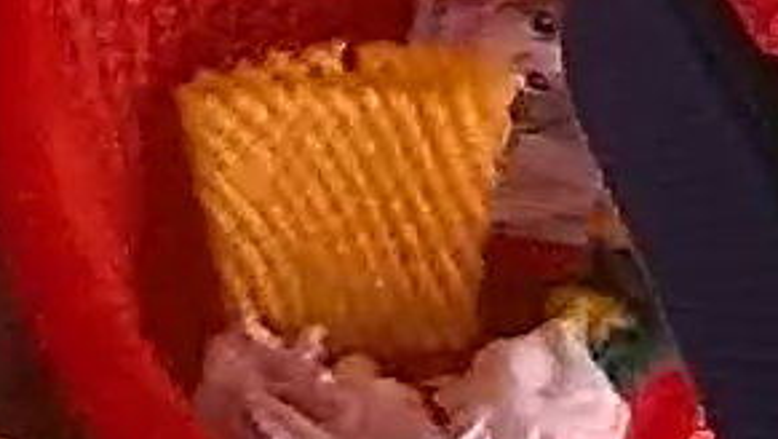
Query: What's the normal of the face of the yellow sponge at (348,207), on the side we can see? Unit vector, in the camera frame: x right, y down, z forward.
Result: x=0.09, y=0.53, z=-0.84
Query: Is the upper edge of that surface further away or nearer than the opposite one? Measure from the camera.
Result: nearer
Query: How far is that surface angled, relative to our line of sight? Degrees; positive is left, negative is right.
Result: -5
